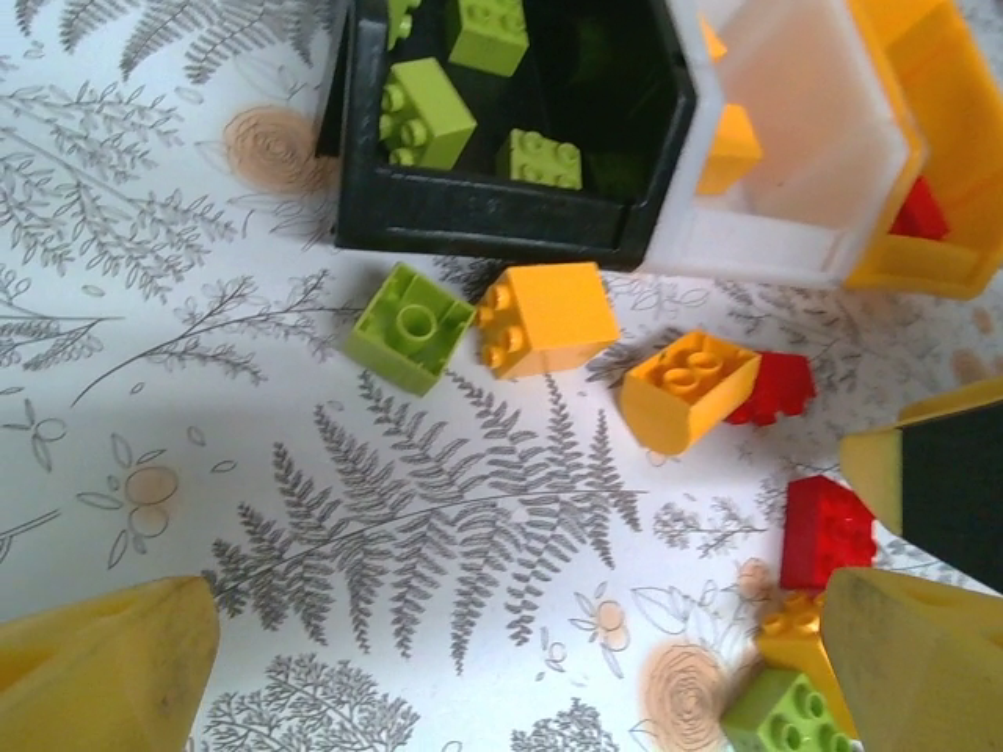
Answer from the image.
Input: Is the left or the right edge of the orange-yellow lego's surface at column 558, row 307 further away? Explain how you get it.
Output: Normal (right, down, forward): x=0.39, y=-0.32, z=-0.86
Result: the right edge
